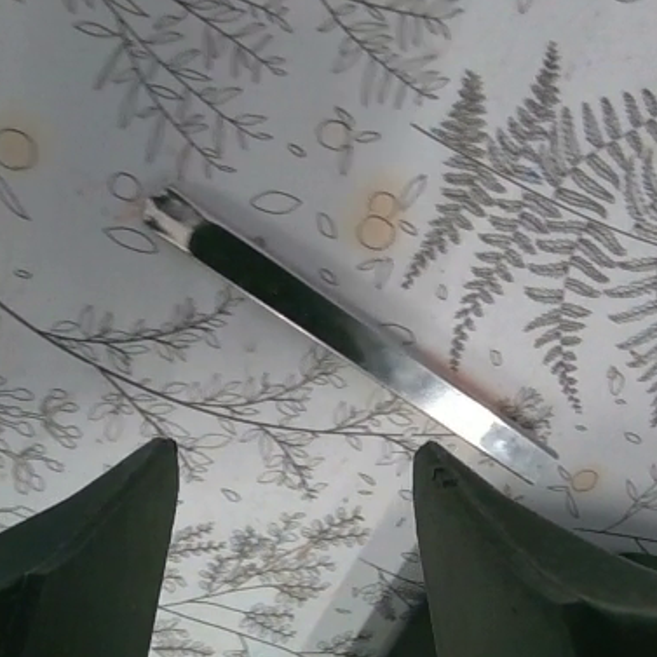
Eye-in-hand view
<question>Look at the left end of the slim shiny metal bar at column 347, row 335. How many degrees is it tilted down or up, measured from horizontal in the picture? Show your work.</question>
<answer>Ends: left column 151, row 199; right column 545, row 472
Result: Up by 35°</answer>
